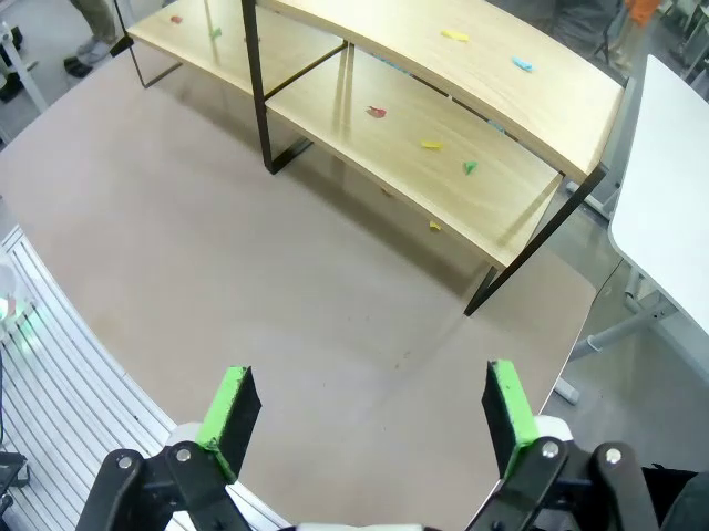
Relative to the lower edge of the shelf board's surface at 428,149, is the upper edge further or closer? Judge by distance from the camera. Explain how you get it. Normal (right, down, forward): [0.08, -0.42, -0.91]
Result: Further
